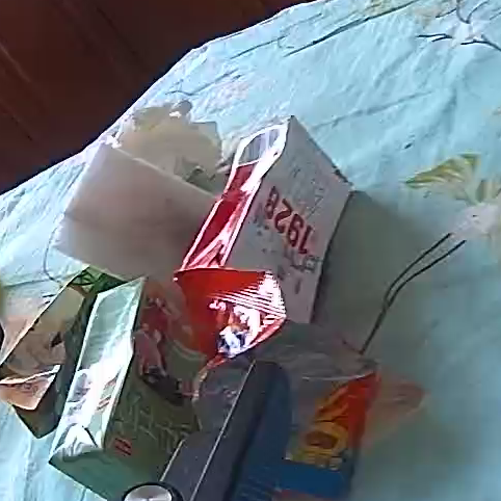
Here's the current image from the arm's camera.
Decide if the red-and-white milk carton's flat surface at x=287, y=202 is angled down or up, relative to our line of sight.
up
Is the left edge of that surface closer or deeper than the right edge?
closer
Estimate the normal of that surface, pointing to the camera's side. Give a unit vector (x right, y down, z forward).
(0.70, -0.16, -0.69)
